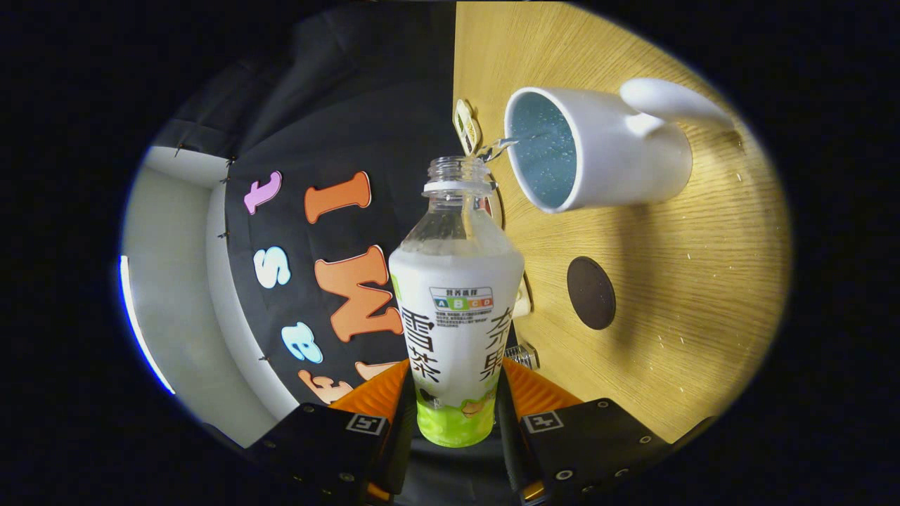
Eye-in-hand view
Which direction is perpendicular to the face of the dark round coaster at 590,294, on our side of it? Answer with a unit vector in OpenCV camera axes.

(-0.98, 0.19, -0.05)

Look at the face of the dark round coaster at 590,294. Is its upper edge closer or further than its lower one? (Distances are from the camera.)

closer

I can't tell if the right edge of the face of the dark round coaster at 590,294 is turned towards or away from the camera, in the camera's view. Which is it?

towards the camera

